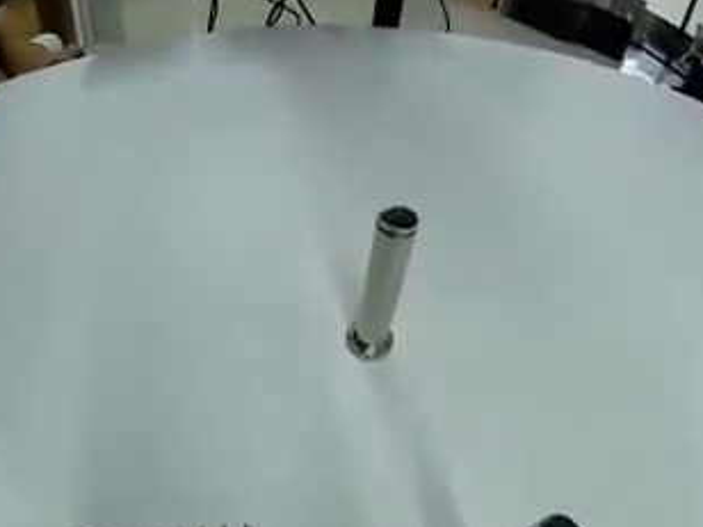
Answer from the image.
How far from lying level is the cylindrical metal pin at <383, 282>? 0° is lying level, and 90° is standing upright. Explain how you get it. Ends: upper <401, 206>; lower <365, 359>
Axis, lower to upper (right, down, forward): [0.11, -0.71, -0.70]
Up: [0.12, -0.72, -0.68]
Result: 88°.
